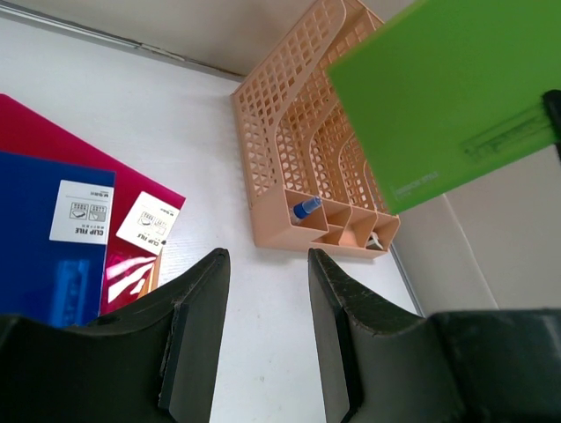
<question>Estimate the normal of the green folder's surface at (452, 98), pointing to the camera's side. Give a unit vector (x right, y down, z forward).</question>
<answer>[-0.46, 0.00, -0.89]</answer>
